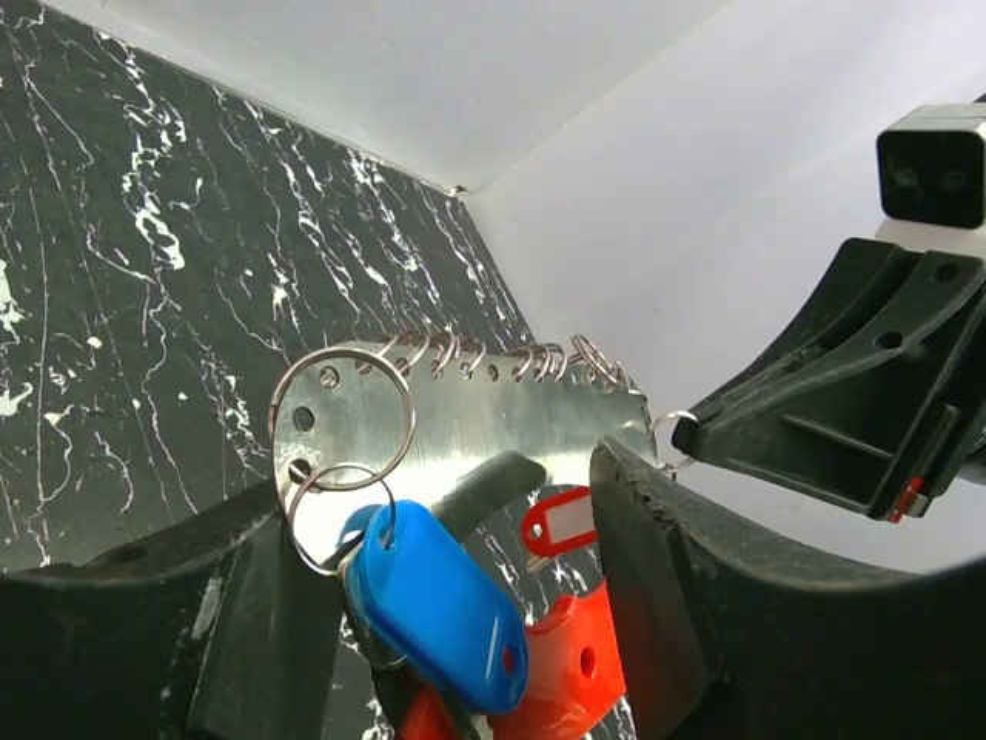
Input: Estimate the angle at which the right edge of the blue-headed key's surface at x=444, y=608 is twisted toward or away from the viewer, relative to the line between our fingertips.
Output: Away from the viewer by 47 deg
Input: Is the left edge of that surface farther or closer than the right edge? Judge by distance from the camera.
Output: Closer
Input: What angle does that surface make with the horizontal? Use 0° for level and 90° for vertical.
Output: 14 deg
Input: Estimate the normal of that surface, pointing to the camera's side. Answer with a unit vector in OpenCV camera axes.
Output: (0.73, -0.35, -0.58)
